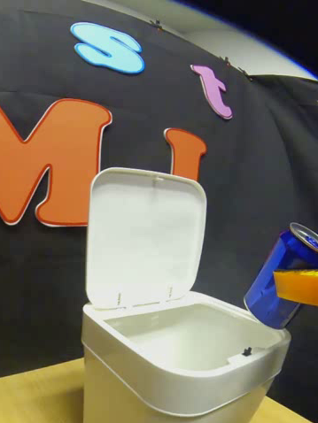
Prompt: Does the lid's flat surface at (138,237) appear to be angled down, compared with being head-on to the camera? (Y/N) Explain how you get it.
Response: Normal (right, down, forward): (0.64, 0.08, -0.77)
Result: Y

